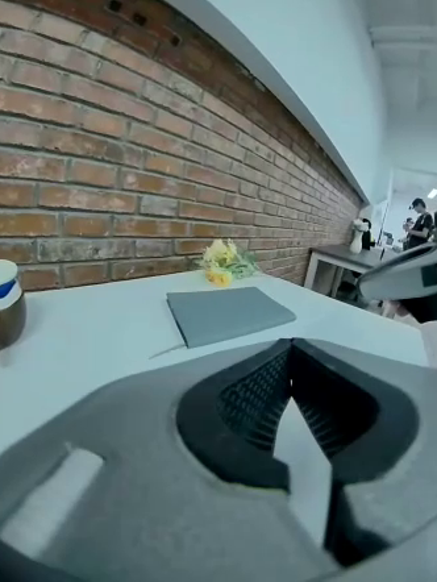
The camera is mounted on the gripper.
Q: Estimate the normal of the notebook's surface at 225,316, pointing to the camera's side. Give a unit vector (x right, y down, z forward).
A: x=0.14, y=-0.88, z=-0.45
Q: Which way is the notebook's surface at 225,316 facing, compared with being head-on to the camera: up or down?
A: Up.
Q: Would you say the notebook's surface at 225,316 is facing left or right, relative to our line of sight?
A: Right.
